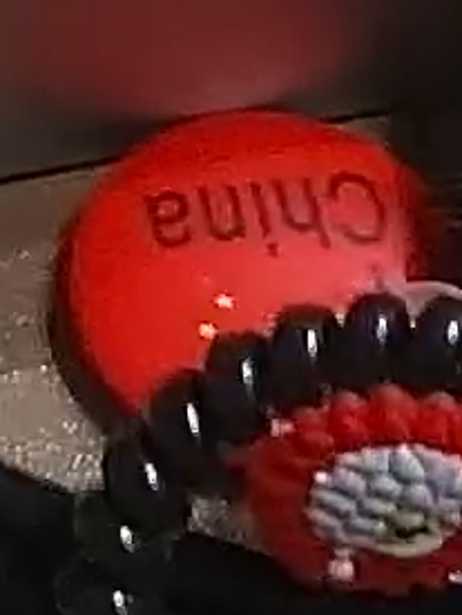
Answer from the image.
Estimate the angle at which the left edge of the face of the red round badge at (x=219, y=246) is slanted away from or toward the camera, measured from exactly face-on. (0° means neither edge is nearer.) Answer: toward the camera by 7 degrees
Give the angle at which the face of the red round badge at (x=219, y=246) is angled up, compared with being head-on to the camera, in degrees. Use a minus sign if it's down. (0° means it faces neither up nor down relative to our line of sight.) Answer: 32
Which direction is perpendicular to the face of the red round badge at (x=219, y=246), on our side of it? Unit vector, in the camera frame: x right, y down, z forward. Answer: x=0.11, y=-0.49, z=-0.86
